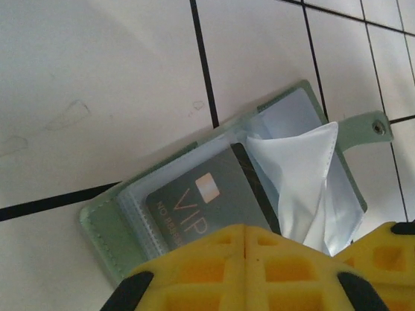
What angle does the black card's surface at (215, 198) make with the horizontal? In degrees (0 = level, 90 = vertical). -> 1°
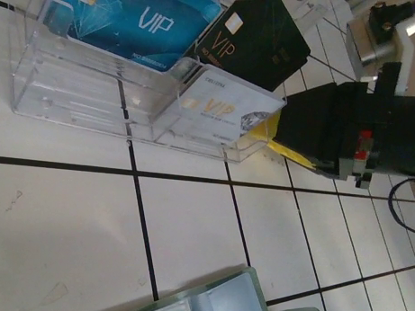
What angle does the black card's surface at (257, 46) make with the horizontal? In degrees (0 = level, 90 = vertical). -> 69°
